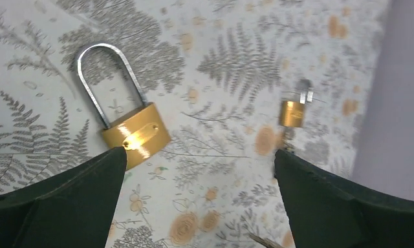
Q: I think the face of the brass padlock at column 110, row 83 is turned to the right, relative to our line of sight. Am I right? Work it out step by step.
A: Normal (right, down, forward): (0.63, 0.14, -0.76)
Result: yes
